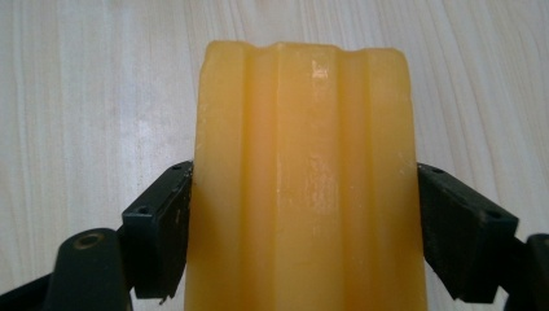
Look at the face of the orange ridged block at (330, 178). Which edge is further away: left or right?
The right edge

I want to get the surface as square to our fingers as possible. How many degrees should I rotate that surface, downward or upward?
Turn it 28° downward

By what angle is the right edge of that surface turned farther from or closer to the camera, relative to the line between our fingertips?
4° farther from the camera

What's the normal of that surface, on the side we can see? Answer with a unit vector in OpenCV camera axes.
[0.08, -0.18, -0.98]

